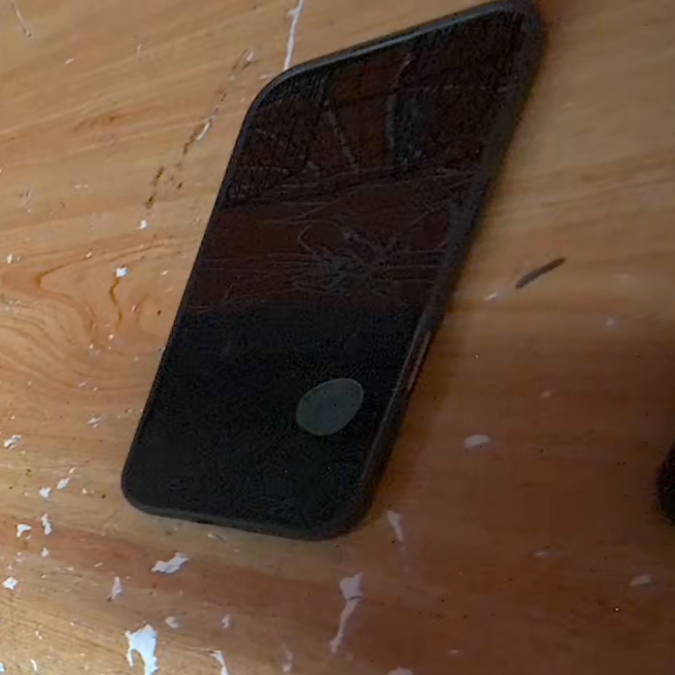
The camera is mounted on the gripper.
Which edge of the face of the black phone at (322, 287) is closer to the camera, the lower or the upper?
The lower edge
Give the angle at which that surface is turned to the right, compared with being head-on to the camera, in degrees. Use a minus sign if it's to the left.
-22
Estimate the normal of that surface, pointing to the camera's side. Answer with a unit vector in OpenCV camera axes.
(-0.30, -0.42, -0.86)
